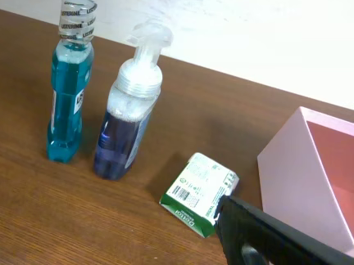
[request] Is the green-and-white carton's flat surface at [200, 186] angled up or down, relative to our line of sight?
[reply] up
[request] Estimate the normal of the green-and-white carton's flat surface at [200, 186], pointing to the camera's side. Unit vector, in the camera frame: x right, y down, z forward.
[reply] [0.27, -0.75, -0.61]
